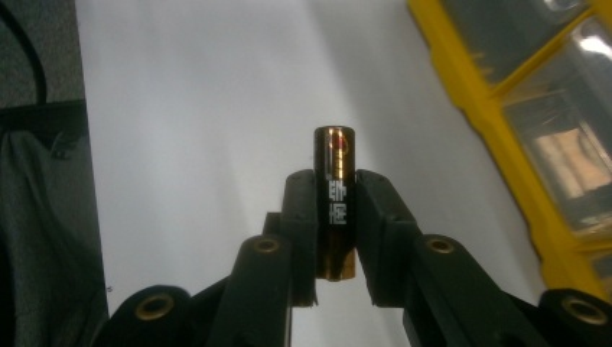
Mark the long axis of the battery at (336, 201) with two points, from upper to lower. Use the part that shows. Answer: (336, 126) and (336, 280)
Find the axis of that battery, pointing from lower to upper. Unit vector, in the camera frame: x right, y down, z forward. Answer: [-0.01, -0.99, -0.11]
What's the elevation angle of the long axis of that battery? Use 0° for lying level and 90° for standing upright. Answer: 27 degrees
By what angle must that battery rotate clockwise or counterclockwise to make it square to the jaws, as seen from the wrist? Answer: turn it clockwise by 1 degree
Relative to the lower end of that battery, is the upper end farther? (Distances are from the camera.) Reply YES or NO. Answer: NO
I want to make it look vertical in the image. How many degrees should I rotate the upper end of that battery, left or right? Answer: 0 degrees
